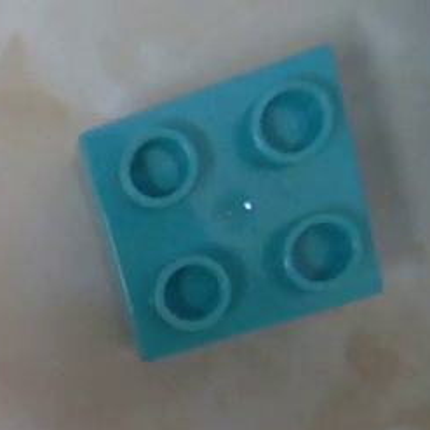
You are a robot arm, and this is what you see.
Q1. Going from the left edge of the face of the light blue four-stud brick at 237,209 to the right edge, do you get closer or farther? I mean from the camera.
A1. Farther.

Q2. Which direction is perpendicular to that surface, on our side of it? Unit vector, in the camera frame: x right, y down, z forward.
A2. [0.21, -0.07, -0.98]

